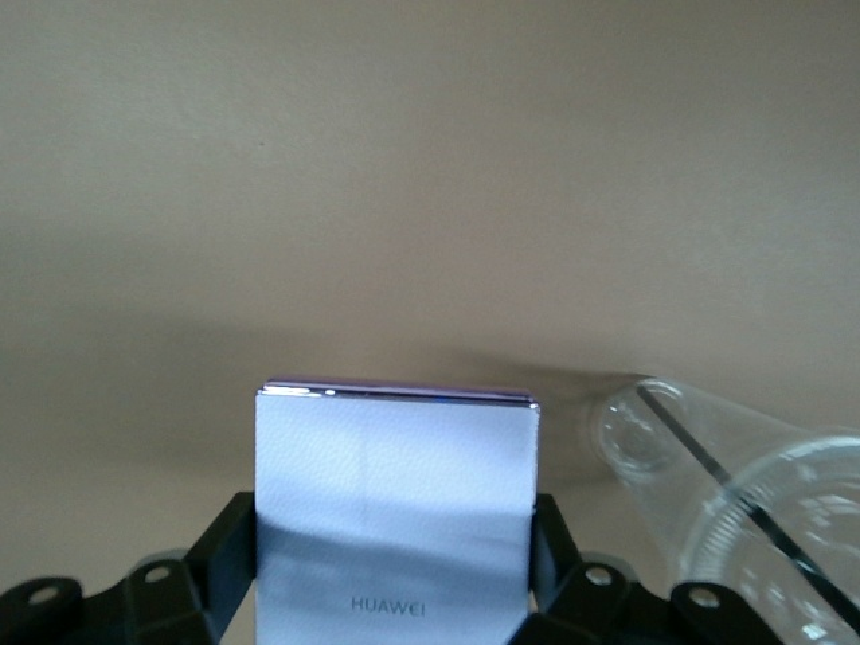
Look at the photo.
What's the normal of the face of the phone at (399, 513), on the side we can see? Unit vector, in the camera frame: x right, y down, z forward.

[-0.07, 0.04, -1.00]

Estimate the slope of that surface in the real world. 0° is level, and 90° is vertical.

9 deg

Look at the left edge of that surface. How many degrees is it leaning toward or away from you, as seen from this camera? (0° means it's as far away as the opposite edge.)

8 deg away

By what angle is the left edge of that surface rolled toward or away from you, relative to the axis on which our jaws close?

4 deg away

